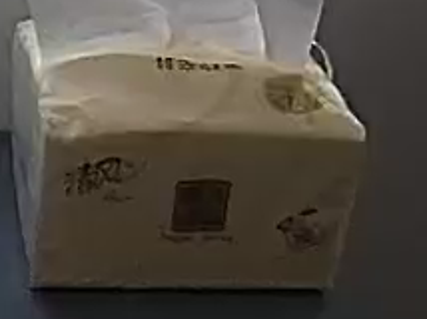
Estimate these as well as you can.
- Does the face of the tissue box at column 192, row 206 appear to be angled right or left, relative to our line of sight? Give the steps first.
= Normal (right, down, forward): (0.24, 0.52, -0.82)
Result: Right
